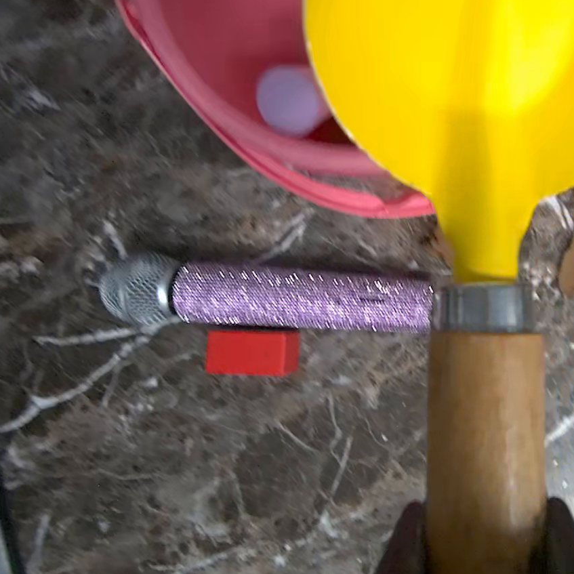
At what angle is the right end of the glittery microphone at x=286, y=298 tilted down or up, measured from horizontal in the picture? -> 4° down
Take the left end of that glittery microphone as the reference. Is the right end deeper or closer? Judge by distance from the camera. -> closer
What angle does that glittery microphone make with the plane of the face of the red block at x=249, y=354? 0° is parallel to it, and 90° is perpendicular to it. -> 3°
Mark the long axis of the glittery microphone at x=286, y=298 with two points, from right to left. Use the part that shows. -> x=432, y=308 and x=99, y=286
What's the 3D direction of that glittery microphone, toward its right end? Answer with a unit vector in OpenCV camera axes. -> [0.94, 0.07, -0.34]
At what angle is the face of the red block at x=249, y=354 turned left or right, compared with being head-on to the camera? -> 26° left
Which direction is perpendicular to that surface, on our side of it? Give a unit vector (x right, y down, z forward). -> [-0.38, -0.01, -0.92]
